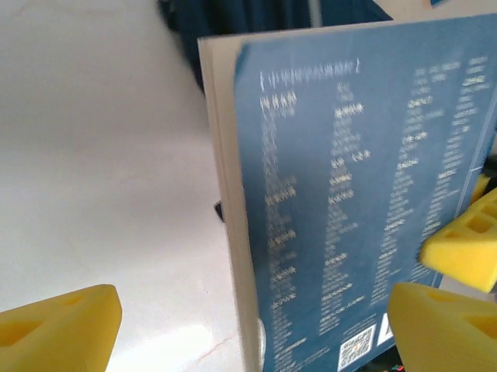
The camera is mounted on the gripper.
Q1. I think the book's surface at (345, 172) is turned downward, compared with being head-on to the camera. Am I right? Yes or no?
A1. yes

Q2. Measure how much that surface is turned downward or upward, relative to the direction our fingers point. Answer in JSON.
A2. {"direction": "down", "degrees": 1}

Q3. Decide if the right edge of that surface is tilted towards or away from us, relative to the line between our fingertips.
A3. away

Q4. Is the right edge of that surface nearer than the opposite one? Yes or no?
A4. no

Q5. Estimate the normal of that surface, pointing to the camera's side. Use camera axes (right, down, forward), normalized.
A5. (0.45, 0.39, -0.80)

